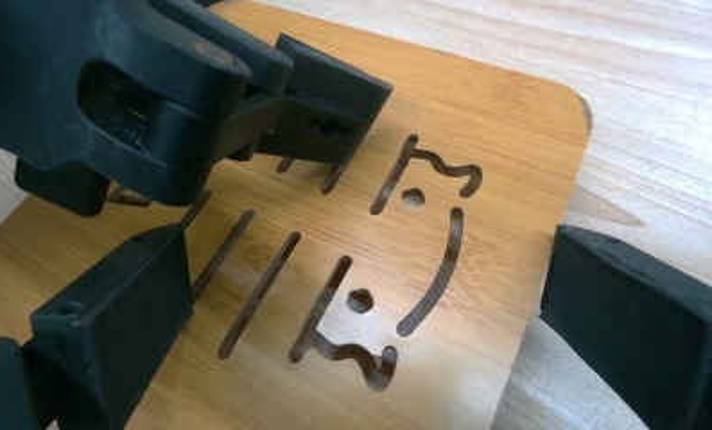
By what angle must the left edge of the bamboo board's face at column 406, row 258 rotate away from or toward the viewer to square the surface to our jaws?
turn it toward the viewer by 9 degrees
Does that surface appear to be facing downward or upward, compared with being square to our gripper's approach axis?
up
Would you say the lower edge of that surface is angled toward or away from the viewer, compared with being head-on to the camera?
toward
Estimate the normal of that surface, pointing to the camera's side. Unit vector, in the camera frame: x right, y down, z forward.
[-0.09, -0.41, -0.91]
